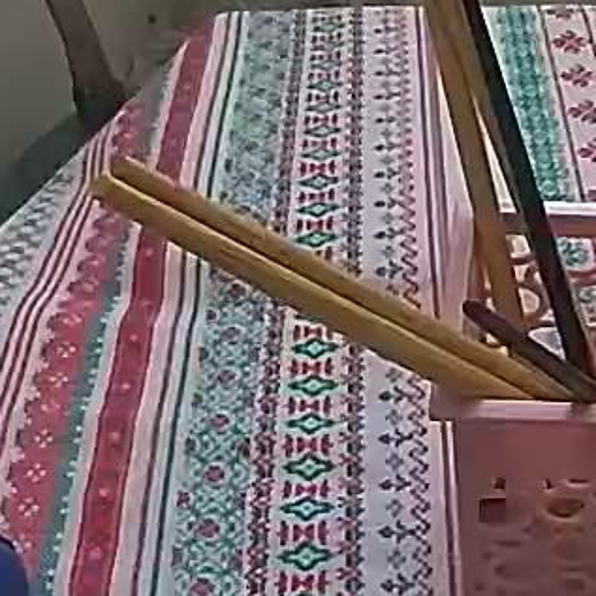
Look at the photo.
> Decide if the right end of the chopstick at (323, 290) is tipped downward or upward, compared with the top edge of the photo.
down
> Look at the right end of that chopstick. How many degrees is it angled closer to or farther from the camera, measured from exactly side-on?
farther by 49°
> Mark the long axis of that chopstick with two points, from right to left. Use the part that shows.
(548, 404) and (100, 172)
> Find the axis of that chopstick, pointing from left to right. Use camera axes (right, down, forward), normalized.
(0.63, 0.31, 0.71)
